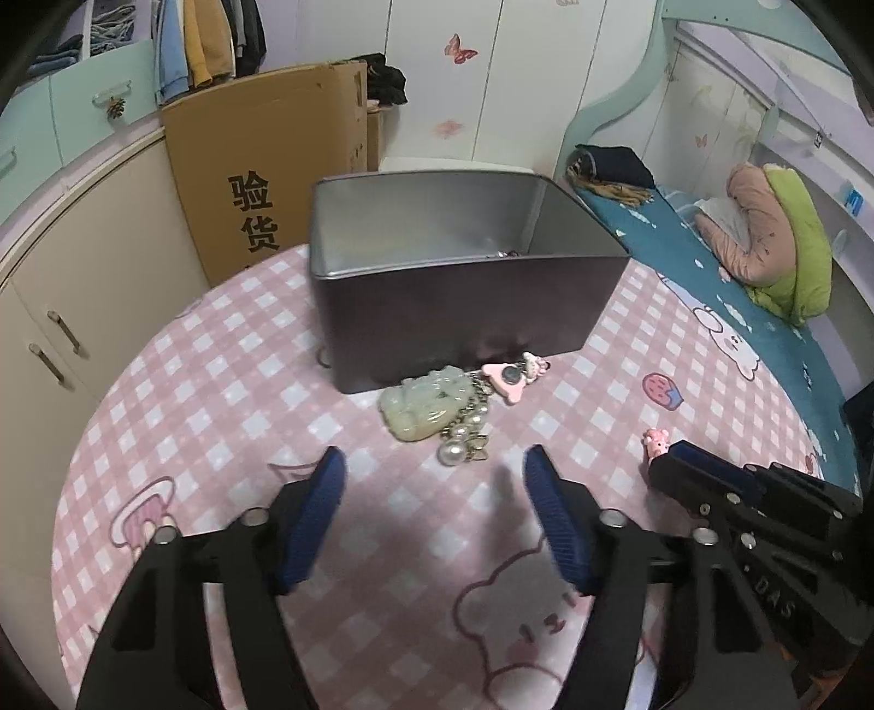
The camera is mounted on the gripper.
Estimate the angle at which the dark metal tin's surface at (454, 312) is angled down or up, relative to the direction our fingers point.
Down by 38 degrees
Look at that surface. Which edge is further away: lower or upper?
The lower edge
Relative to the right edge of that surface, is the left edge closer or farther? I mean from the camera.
Closer
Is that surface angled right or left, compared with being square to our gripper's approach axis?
Right
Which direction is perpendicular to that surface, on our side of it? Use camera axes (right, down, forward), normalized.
(0.28, 0.75, -0.60)
